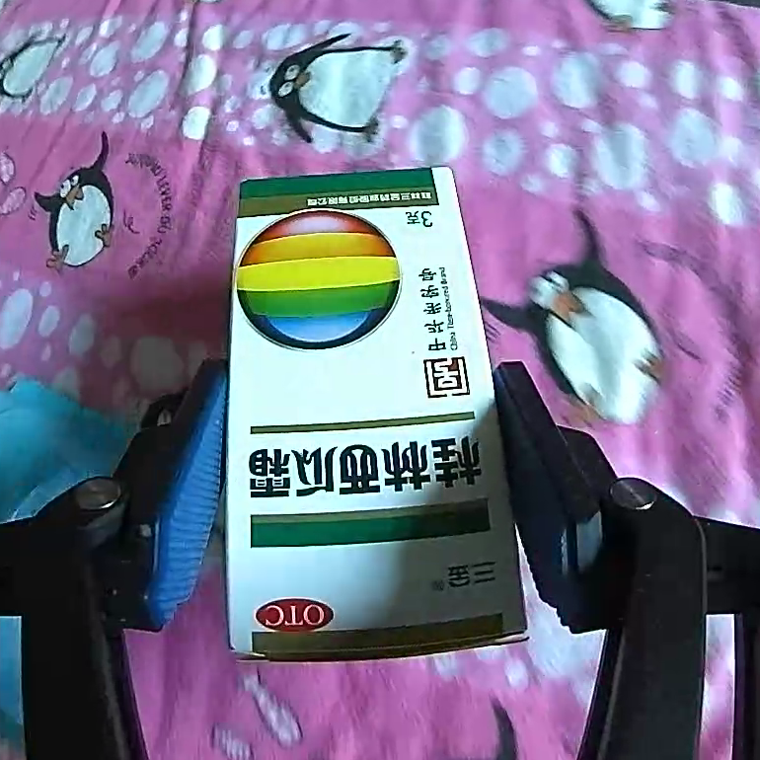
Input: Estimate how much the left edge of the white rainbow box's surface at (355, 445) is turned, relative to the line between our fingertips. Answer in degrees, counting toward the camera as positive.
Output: -2
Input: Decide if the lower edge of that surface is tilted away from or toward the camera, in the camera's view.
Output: toward
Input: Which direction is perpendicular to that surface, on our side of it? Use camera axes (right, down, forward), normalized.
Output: (0.01, -0.38, -0.93)
